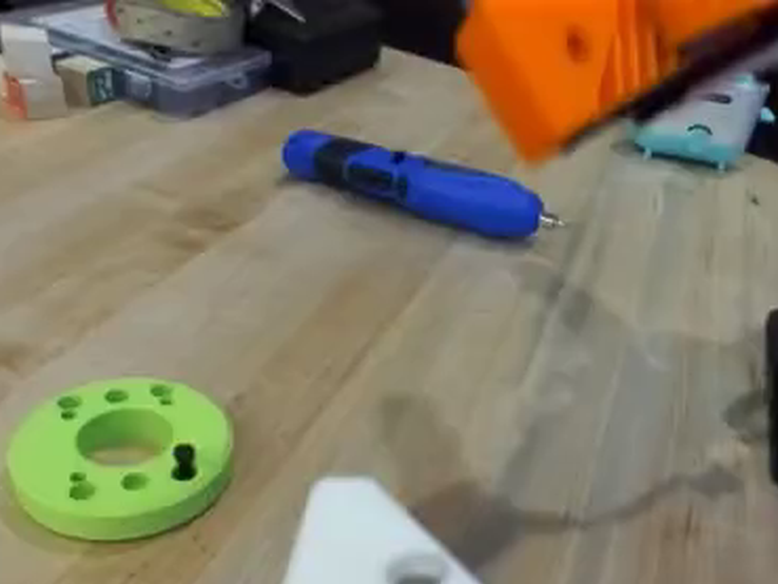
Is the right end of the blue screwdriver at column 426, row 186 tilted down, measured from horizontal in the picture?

Yes.

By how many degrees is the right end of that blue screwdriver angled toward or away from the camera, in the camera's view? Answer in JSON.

{"direction": "toward", "degrees": 15}

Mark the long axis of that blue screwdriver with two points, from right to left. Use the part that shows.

column 559, row 224 and column 284, row 146

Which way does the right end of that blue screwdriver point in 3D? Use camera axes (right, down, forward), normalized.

[0.93, 0.27, -0.27]

